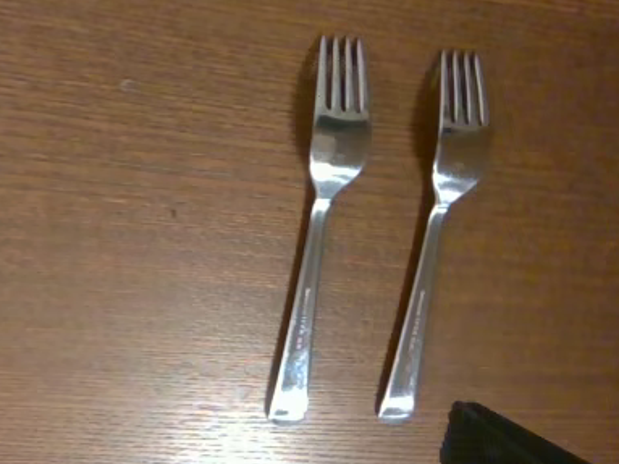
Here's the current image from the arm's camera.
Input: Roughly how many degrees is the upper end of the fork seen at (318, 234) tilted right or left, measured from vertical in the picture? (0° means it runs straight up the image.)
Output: 11° right
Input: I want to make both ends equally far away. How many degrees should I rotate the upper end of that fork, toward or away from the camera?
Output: turn it 19° away from the camera
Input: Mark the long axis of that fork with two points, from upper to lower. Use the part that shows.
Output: (354, 39) and (282, 423)
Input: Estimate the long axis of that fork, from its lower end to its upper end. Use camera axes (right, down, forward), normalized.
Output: x=0.17, y=-0.95, z=-0.28
